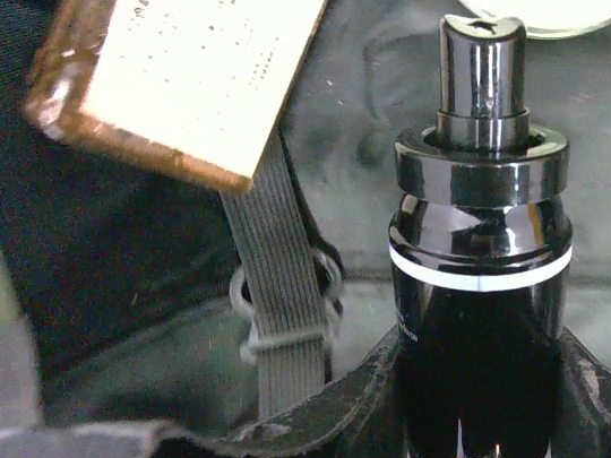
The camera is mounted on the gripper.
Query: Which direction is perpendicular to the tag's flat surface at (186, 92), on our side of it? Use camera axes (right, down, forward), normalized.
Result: x=0.64, y=0.34, z=-0.68
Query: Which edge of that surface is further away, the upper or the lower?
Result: the lower edge
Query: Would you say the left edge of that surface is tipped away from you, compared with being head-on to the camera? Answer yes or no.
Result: no
